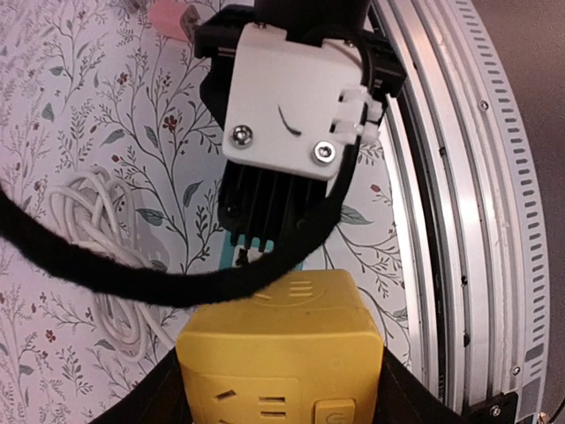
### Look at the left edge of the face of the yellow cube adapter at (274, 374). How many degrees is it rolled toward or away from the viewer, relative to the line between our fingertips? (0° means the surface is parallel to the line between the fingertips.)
Away by 3°.

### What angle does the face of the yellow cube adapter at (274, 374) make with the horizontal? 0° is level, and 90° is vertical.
7°.

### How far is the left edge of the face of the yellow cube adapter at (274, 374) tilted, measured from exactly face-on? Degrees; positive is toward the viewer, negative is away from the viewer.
-4

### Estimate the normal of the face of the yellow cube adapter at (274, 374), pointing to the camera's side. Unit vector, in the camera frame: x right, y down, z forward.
x=-0.04, y=0.05, z=-1.00

